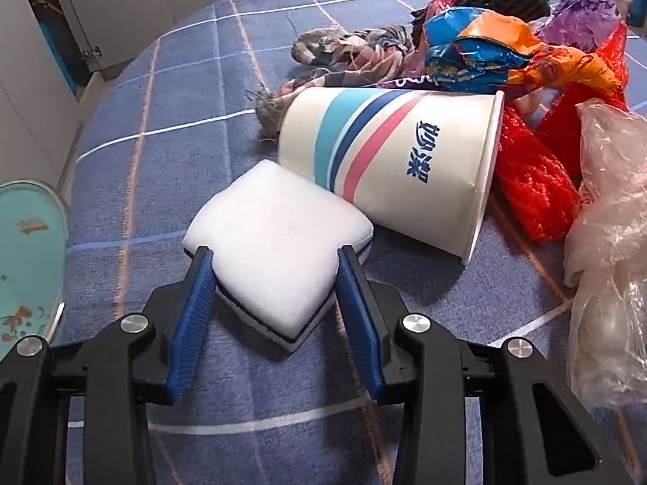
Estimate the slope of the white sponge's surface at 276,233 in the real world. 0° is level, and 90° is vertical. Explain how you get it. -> Normal (right, down, forward): x=0.07, y=-0.57, z=-0.82
Up: x=-0.04, y=-0.57, z=-0.82
Result: 6°.
